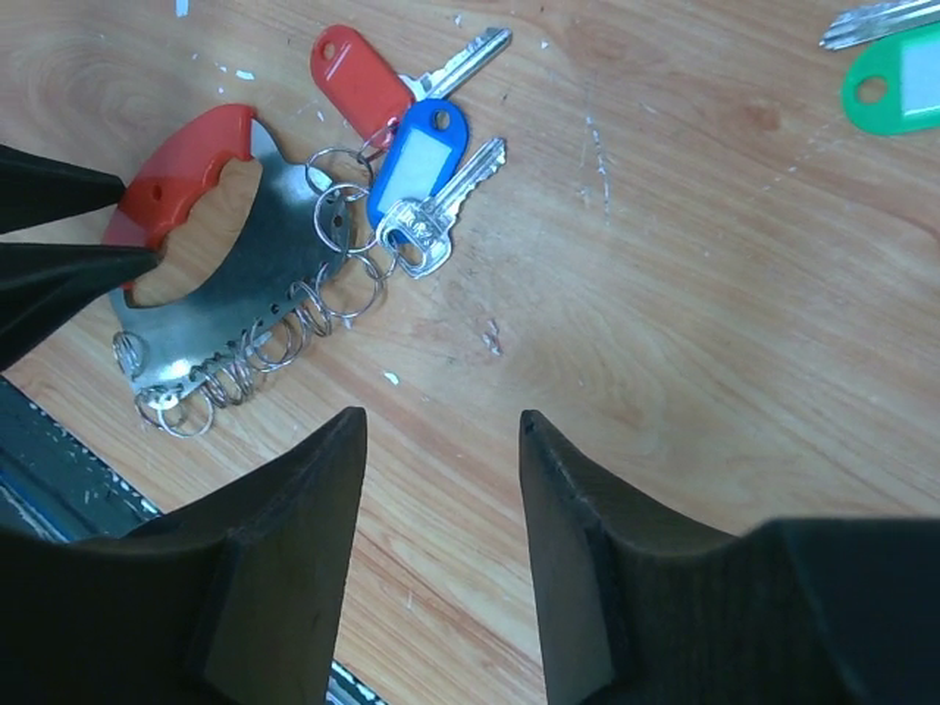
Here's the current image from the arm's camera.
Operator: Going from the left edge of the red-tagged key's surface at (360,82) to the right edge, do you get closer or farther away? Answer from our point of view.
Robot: closer
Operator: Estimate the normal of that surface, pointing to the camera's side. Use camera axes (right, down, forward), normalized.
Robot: x=-0.42, y=0.18, z=-0.89
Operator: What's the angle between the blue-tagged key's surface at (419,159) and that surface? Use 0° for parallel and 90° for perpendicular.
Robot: 10 deg
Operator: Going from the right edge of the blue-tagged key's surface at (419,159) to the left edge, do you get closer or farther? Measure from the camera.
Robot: farther
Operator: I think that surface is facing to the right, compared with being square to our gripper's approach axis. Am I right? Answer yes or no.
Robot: no
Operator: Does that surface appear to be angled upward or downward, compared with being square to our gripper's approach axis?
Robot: upward
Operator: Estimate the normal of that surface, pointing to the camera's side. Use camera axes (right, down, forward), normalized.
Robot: x=-0.28, y=0.28, z=-0.92
